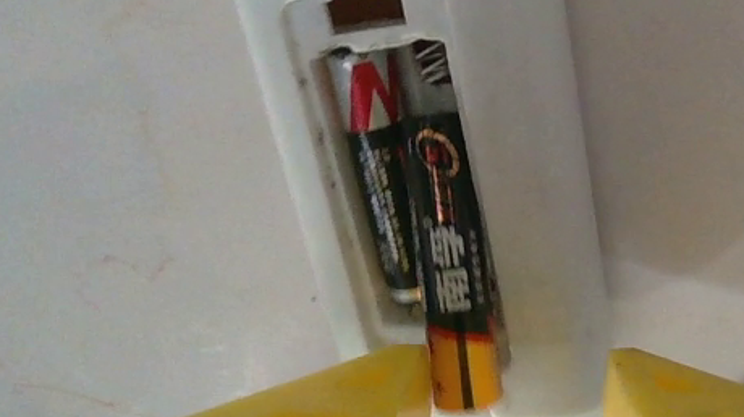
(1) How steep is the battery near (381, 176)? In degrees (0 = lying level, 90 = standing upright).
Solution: 0 deg.
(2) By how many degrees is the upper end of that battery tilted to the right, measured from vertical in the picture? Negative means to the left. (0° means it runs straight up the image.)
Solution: -10
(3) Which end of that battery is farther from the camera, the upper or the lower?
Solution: Lower.
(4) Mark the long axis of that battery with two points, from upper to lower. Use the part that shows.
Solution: (358, 49) and (405, 305)
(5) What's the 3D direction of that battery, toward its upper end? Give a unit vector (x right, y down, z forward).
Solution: [-0.18, -0.90, -0.39]
